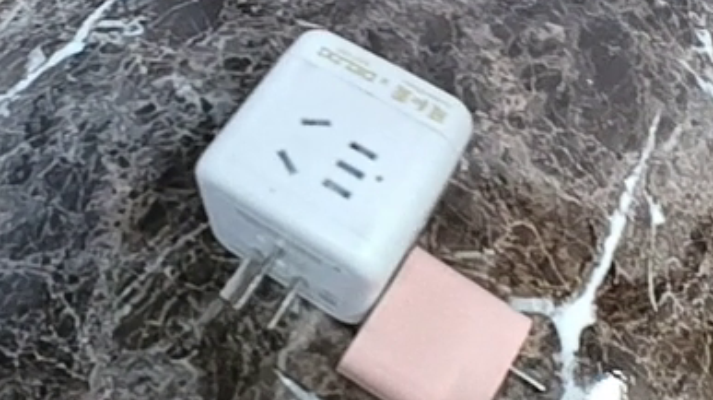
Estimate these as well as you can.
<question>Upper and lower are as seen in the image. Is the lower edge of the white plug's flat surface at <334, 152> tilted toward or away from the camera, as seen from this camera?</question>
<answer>toward</answer>
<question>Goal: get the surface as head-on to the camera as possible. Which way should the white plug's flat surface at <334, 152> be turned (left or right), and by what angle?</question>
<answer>turn it left by 3°</answer>
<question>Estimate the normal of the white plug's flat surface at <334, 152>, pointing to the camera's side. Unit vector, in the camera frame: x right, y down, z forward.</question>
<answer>[0.08, -0.40, -0.92]</answer>
